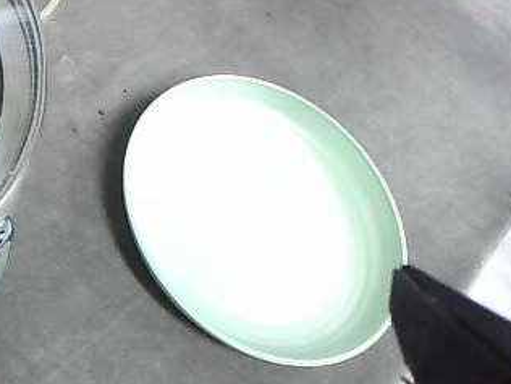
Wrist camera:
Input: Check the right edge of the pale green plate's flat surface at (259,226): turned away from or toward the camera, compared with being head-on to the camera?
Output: Away.
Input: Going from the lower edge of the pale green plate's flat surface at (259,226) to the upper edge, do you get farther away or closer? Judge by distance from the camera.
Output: Farther away.
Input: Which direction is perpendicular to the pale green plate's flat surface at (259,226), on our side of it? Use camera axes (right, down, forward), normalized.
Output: (0.46, -0.46, -0.75)
